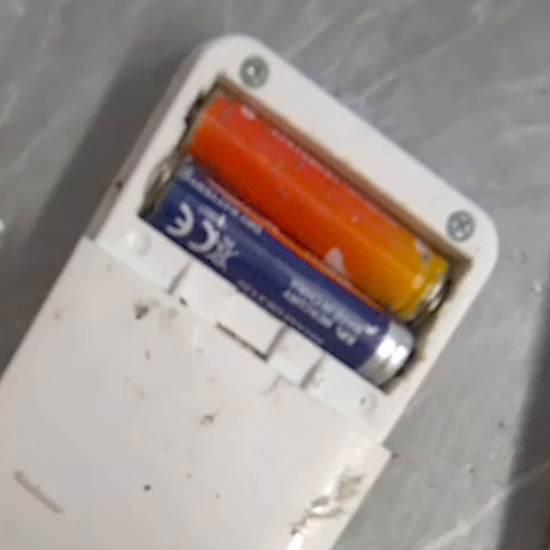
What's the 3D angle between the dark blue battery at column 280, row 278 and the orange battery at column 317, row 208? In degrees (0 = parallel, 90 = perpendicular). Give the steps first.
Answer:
Ends: right column 402, row 367; left column 160, row 190
Axis, left to right (right, down, forward): (0.81, 0.56, 0.19)
Other ends: right column 435, row 305; left column 199, row 112
Other axis, left to right: (0.79, 0.60, 0.12)
Result: 4 degrees
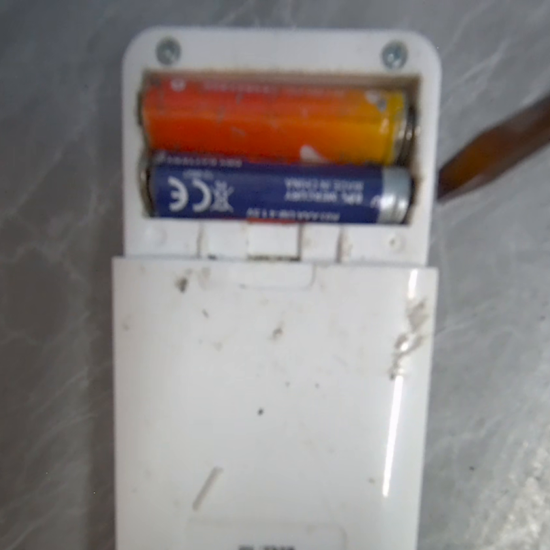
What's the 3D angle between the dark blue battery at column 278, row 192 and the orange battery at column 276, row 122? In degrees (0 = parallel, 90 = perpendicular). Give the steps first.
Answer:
Ends: right column 410, row 200; left column 146, row 185
Axis, left to right (right, down, forward): (1.00, 0.06, 0.00)
Other ends: right column 412, row 135; left column 139, row 109
Other axis, left to right: (0.99, 0.10, -0.02)
Result: 3 degrees
